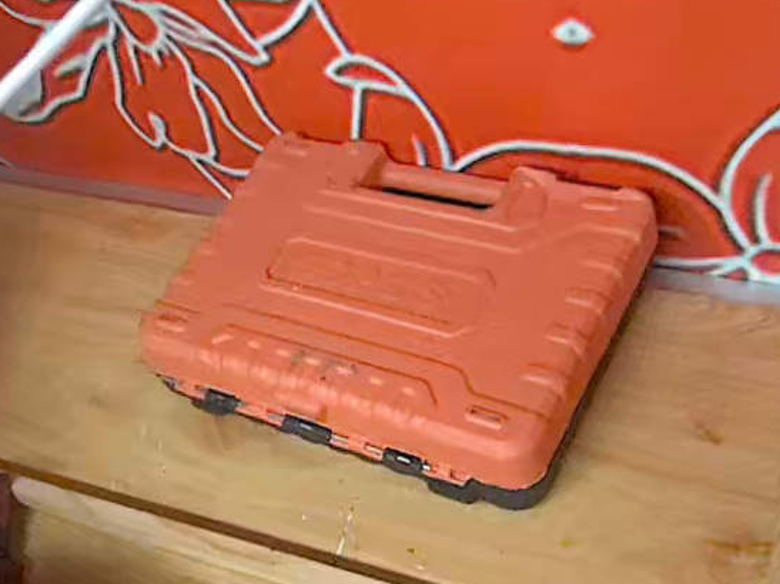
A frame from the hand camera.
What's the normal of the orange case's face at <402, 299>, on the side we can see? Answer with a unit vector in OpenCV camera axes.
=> x=-0.20, y=-0.69, z=-0.69
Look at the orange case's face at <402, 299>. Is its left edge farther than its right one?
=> Yes.
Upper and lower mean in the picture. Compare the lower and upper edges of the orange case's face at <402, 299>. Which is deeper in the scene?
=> Upper.
